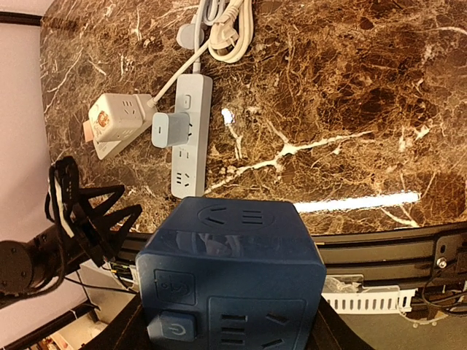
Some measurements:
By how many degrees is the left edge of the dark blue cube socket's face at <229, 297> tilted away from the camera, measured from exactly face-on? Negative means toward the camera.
5
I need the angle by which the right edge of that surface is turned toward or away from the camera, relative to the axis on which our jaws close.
4° toward
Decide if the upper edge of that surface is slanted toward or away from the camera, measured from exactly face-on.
toward
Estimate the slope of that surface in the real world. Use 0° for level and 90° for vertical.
24°
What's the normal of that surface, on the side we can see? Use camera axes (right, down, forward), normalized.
[-0.05, 0.17, -0.98]
